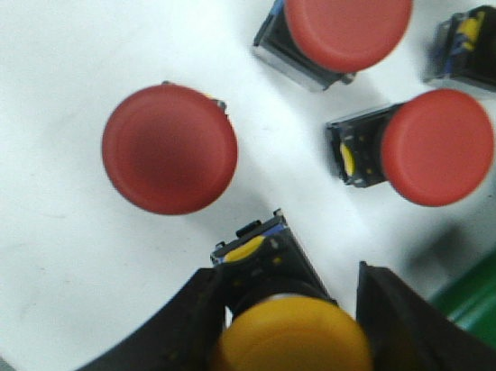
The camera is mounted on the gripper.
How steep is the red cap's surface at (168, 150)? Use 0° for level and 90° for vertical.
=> 1°
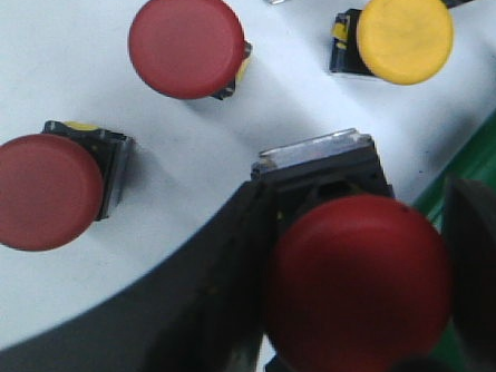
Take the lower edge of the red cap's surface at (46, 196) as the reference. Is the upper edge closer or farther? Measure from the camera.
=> closer
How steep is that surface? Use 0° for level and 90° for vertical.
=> 1°
